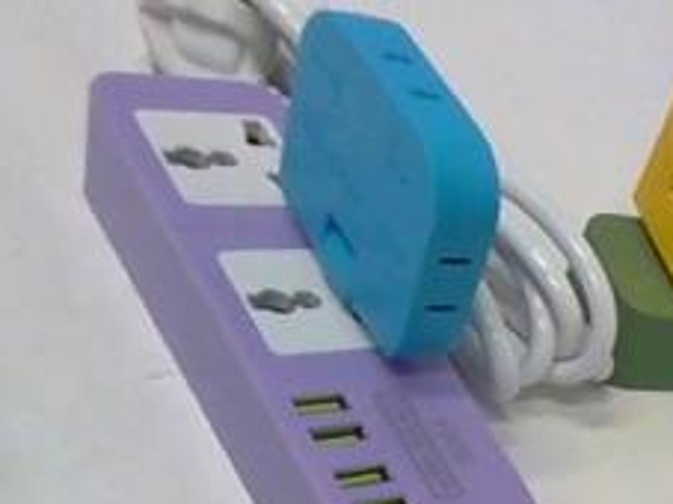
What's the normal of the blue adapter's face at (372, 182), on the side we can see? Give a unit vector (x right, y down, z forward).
x=-0.90, y=0.07, z=-0.44
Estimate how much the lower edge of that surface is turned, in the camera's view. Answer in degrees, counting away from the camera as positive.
5
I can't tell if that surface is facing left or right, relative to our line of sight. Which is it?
left
